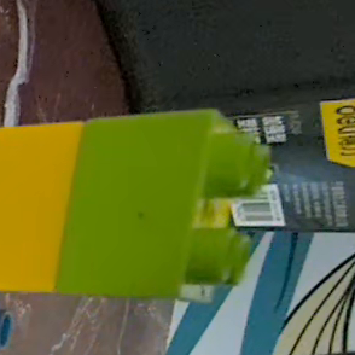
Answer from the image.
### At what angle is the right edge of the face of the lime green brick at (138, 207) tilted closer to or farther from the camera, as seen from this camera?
Closer by 2 deg

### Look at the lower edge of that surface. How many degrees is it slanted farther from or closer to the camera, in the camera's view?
Closer by 3 deg

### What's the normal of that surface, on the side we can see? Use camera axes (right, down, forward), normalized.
x=-0.02, y=-0.08, z=-1.00

